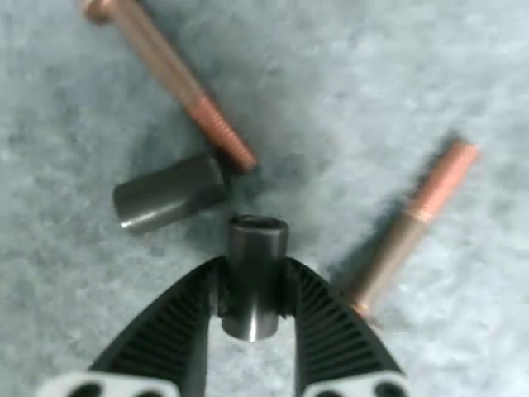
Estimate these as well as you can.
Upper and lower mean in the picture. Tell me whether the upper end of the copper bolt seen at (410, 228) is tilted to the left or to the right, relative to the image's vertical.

right

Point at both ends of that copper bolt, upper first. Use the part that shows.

(470, 142) and (353, 308)

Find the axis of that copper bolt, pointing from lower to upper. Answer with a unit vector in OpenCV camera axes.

x=0.54, y=-0.83, z=-0.11

